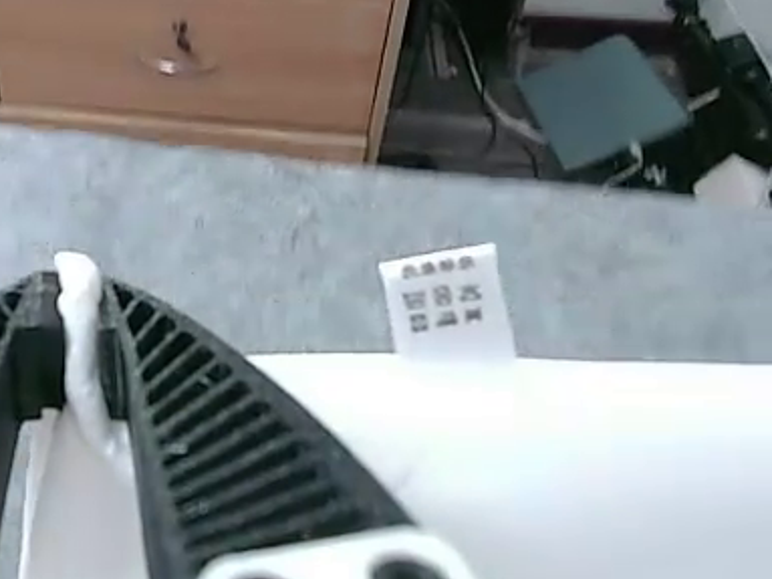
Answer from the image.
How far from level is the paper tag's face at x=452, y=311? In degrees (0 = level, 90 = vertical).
39 degrees

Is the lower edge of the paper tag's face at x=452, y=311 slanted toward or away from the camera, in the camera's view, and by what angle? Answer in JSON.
{"direction": "toward", "degrees": 6}

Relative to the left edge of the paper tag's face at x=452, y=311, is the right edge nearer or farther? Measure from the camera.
Farther

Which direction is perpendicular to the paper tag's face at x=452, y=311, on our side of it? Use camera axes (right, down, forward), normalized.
x=0.24, y=-0.12, z=-0.96

